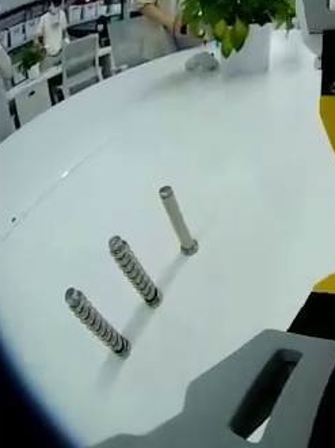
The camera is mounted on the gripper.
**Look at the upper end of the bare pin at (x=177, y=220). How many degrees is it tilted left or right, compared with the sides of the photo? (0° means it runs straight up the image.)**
left by 23 degrees

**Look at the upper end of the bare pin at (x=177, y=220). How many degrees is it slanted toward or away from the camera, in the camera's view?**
toward the camera by 38 degrees

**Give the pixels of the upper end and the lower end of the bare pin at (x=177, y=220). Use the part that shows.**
(x=164, y=186) and (x=192, y=254)

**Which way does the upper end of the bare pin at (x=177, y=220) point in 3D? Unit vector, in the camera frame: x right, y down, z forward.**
x=-0.34, y=-0.73, z=-0.60

